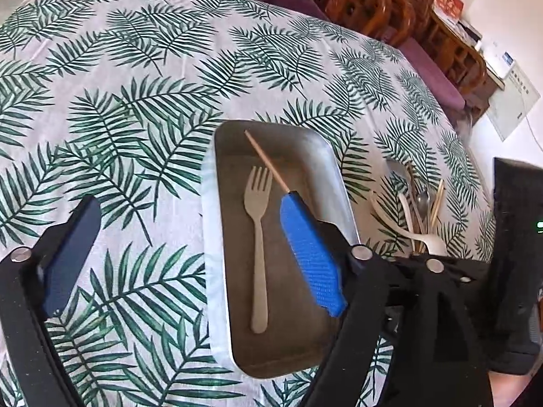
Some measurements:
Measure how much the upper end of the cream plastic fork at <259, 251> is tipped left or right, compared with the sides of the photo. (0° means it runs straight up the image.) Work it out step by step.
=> Ends: upper <254, 167>; lower <259, 333>
Result: 2° left
